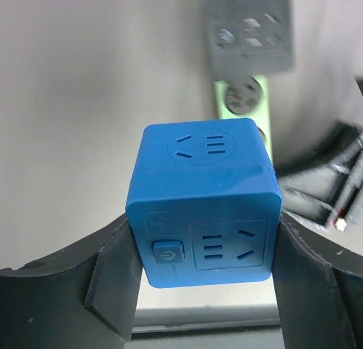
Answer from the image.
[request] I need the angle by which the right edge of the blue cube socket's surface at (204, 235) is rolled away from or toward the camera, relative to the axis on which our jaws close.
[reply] away by 3°
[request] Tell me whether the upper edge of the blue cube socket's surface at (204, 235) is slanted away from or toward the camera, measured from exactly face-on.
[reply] toward
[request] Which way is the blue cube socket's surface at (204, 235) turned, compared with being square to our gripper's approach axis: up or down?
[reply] up
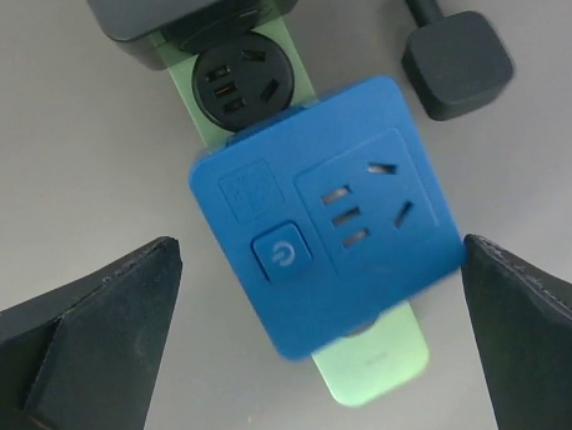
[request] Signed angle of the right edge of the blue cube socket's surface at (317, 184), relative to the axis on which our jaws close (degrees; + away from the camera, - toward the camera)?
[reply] 9
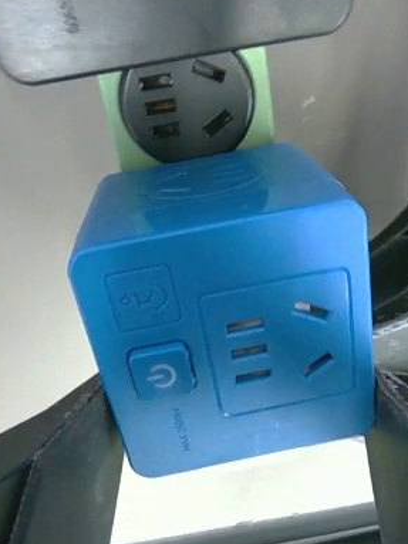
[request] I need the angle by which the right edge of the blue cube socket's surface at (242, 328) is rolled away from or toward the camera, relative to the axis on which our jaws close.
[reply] away by 7°
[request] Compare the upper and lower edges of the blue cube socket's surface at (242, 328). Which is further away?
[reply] lower
